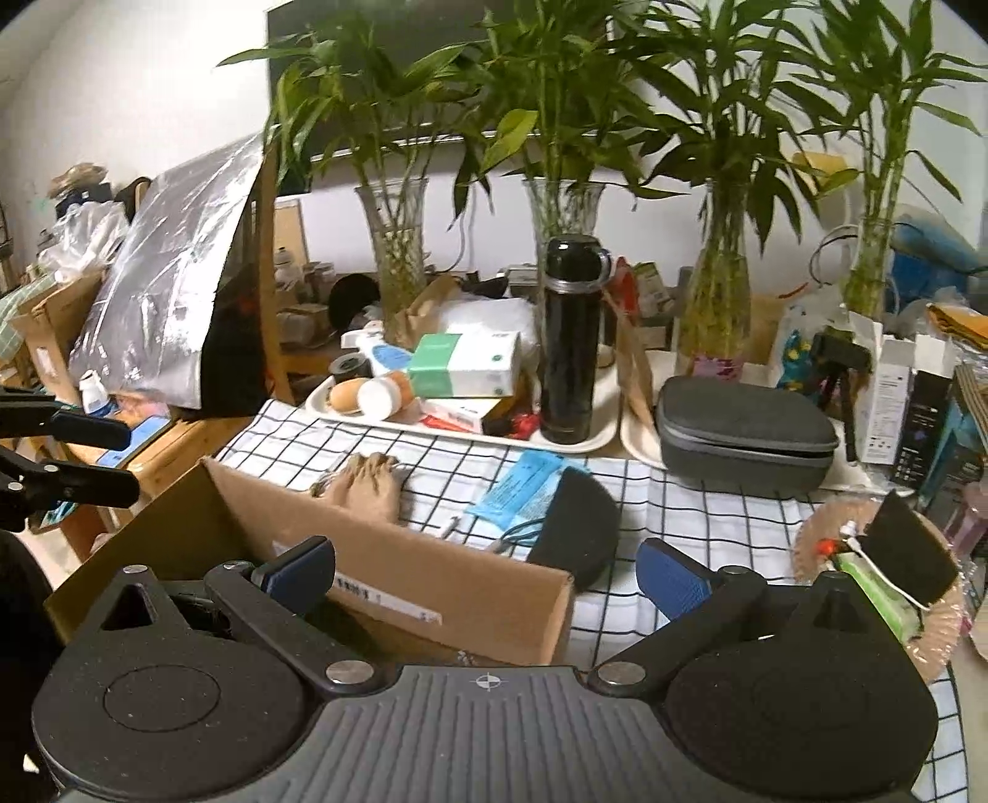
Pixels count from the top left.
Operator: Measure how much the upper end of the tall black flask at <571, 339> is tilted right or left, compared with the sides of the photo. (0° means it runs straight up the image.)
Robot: Right by 5°.
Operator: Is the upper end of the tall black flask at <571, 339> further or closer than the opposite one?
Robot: Closer.
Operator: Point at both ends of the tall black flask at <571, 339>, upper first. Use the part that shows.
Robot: <578, 234> and <561, 443>
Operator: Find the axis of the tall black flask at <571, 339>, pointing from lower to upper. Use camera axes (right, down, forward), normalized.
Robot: x=0.00, y=-0.85, z=-0.53
